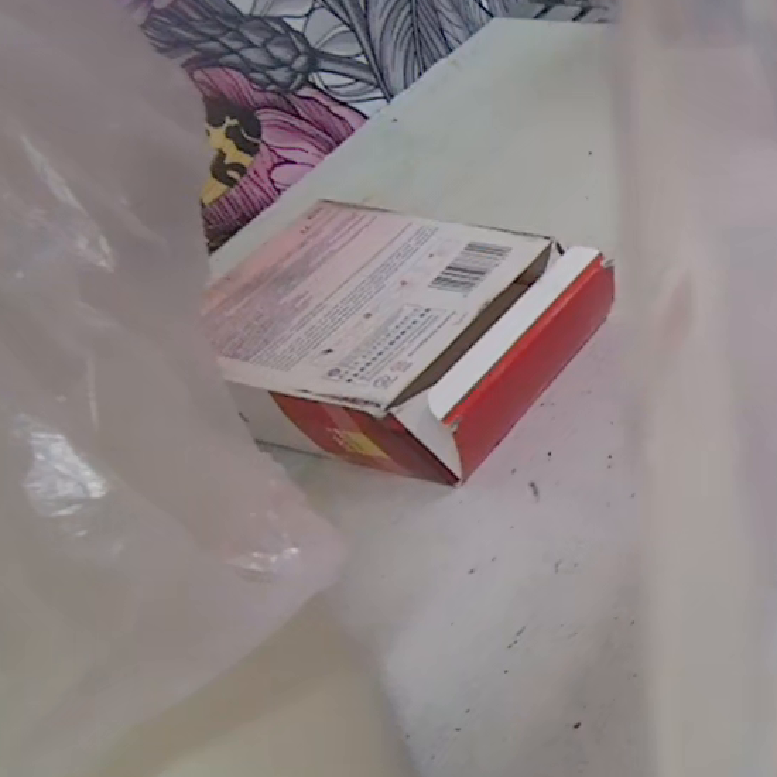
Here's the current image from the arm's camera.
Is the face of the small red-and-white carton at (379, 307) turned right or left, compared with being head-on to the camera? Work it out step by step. Normal (right, down, forward): x=-0.46, y=-0.70, z=-0.55
Result: Left
